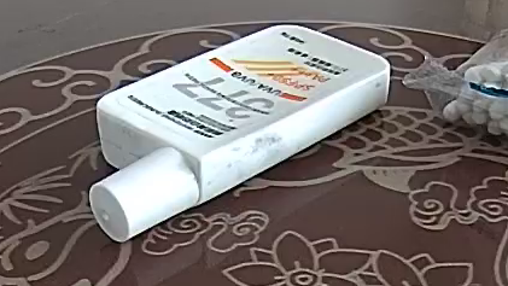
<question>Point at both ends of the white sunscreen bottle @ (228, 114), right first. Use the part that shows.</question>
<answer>(380, 47) and (80, 191)</answer>
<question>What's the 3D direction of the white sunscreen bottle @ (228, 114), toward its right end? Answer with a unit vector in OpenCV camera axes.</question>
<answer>[0.70, -0.37, 0.61]</answer>
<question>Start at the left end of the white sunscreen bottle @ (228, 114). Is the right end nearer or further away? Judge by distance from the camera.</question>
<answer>further away</answer>
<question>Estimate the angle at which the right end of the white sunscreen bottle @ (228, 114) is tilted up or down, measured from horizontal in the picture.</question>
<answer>up by 26°</answer>
